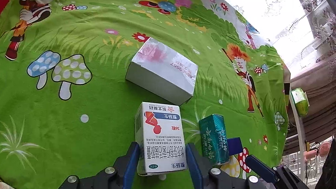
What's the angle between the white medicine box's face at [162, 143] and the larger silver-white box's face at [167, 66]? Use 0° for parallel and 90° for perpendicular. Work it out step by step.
Normal (right, down, forward): x=0.39, y=-0.54, z=-0.74
Other normal: x=0.44, y=-0.45, z=-0.77
Result: 6°
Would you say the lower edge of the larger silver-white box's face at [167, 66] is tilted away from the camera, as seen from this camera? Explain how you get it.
Normal (right, down, forward): x=0.44, y=-0.45, z=-0.77
Result: no
